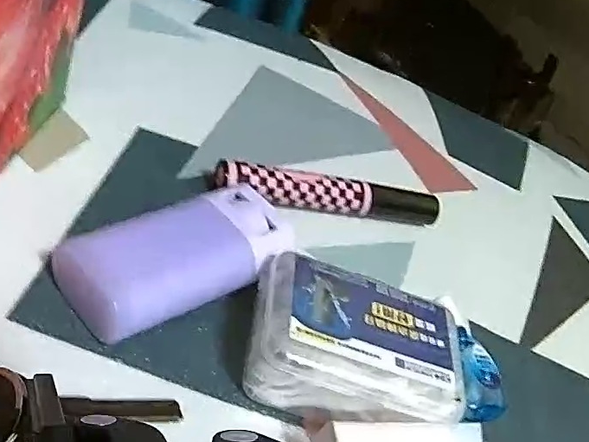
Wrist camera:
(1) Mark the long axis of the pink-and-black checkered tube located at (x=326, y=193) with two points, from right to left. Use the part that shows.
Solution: (x=438, y=214) and (x=212, y=173)
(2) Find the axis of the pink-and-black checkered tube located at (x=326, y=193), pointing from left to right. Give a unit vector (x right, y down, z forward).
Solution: [0.87, 0.13, 0.47]
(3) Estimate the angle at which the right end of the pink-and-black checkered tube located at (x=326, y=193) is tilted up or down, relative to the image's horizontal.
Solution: 10 degrees down
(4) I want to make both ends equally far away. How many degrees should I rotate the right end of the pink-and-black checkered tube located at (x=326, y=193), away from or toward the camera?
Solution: turn it 31 degrees toward the camera
